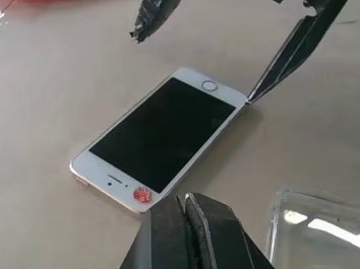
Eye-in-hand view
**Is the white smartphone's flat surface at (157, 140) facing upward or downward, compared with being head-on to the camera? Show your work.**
Normal (right, down, forward): [0.11, -0.69, -0.72]
Result: up

